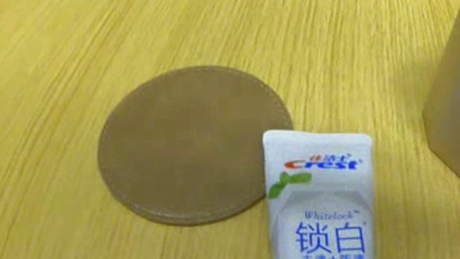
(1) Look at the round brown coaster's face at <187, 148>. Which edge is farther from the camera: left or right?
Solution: The left edge
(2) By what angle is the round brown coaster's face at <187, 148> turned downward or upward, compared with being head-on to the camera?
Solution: 31 degrees upward
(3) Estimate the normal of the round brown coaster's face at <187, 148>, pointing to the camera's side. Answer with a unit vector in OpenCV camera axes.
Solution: [-0.12, -0.55, -0.83]
